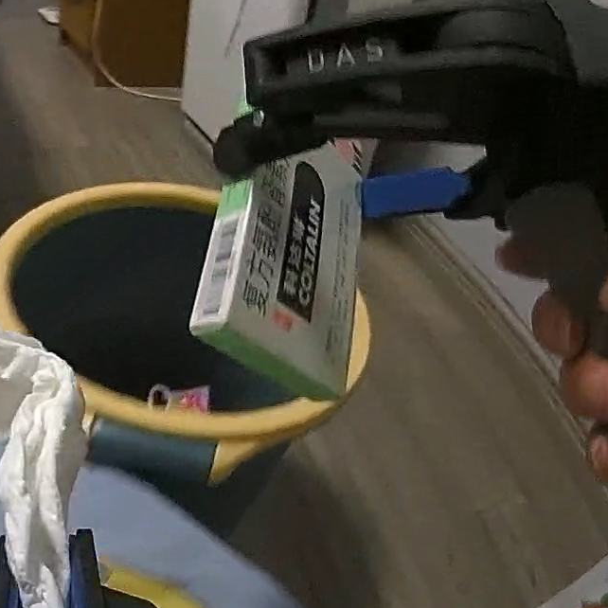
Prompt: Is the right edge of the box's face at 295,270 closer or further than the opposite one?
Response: further

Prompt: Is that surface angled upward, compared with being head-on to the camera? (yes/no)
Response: yes

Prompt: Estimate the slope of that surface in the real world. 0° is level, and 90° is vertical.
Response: 46°

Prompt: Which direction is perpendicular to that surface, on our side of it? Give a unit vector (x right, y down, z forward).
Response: (0.79, -0.14, -0.60)

